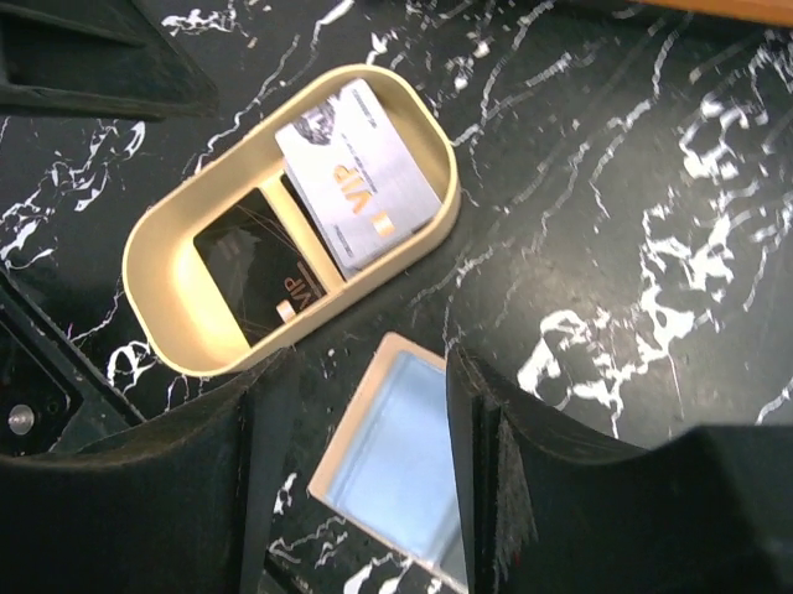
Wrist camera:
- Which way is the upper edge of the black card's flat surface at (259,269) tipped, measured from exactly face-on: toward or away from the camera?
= away from the camera
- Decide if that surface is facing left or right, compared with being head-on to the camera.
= left
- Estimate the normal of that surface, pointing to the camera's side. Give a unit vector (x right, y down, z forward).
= [-0.24, -0.08, -0.97]
